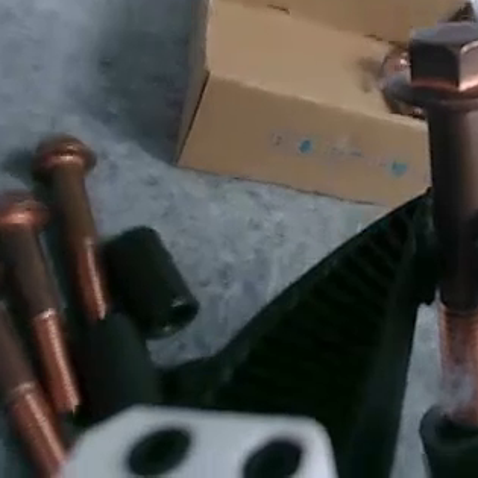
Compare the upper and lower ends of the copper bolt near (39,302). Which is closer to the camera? Lower.
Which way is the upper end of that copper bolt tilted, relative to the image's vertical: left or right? Left.
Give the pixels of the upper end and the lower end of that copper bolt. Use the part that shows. (12,192) and (68,413)
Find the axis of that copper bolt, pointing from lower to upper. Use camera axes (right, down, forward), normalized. [-0.35, -0.80, 0.49]
